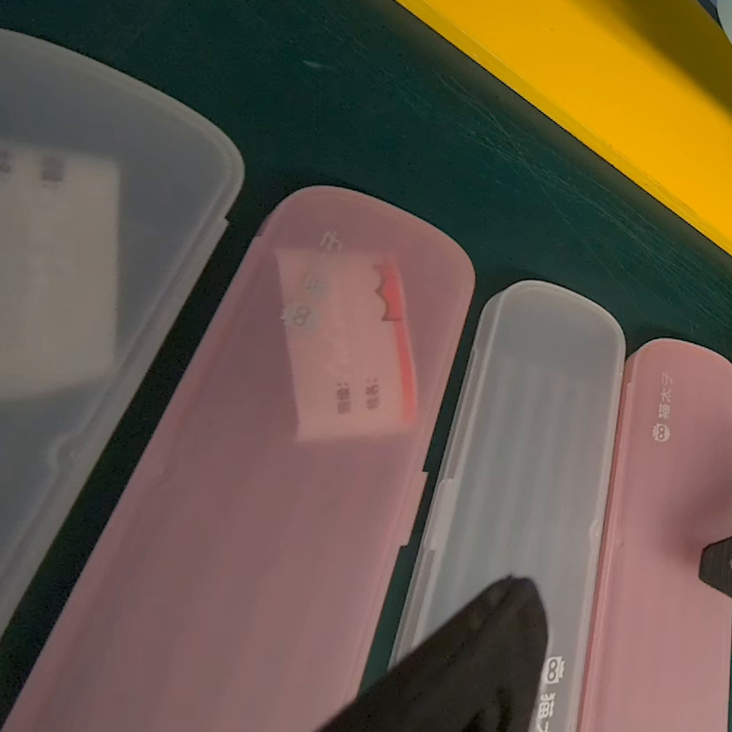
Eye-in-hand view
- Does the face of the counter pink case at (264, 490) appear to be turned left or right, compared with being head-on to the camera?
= Right
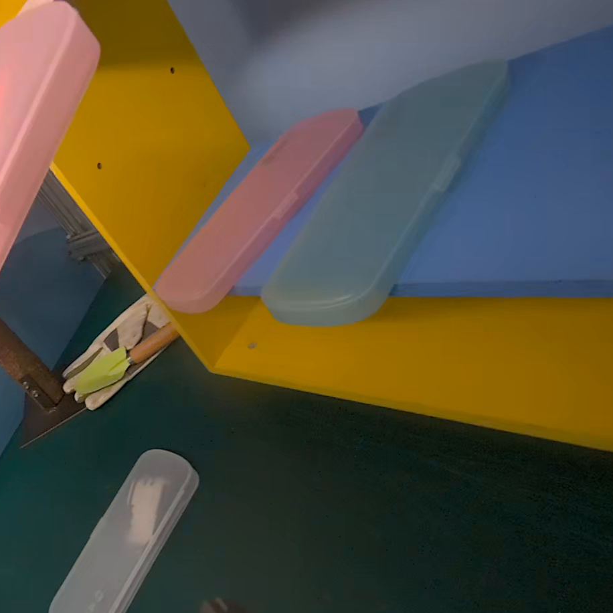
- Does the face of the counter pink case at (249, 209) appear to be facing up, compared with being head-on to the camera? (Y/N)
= Y
